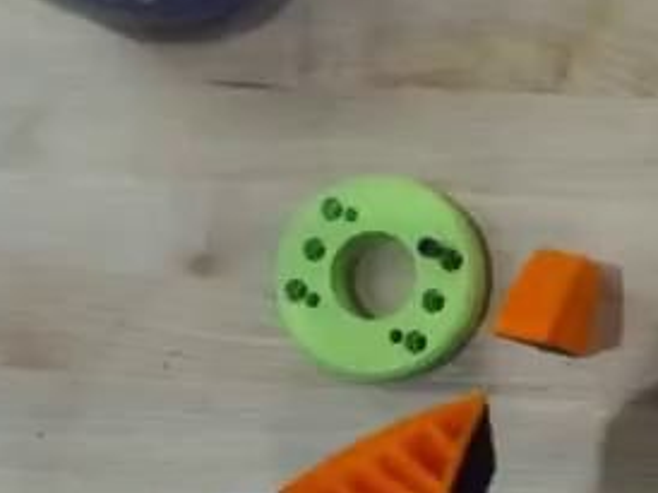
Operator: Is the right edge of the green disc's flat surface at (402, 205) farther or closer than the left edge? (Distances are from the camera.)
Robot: Closer
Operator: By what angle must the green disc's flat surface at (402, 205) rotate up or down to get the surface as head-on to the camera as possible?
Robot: Turn it down by 13°
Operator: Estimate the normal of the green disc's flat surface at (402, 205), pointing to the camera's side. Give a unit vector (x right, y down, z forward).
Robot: x=-0.42, y=-0.16, z=-0.89
